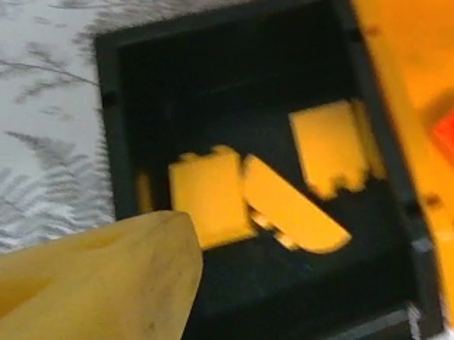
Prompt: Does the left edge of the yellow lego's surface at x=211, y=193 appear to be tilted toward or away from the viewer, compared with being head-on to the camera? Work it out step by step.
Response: Normal (right, down, forward): x=-0.19, y=-0.23, z=-0.96
Result: Away from the viewer

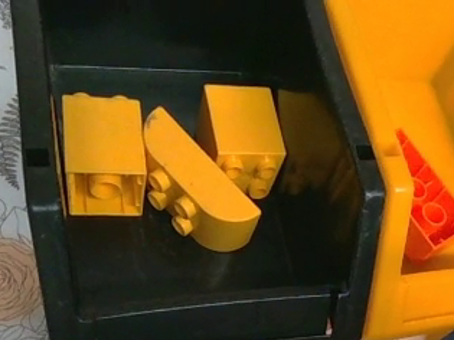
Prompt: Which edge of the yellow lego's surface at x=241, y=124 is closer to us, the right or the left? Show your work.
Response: Normal (right, down, forward): x=0.17, y=-0.58, z=-0.80
Result: The left edge

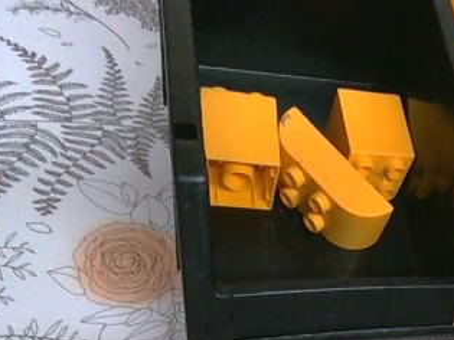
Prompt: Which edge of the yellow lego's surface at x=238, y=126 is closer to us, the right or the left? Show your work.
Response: Normal (right, down, forward): x=0.09, y=-0.61, z=-0.78
Result: The left edge

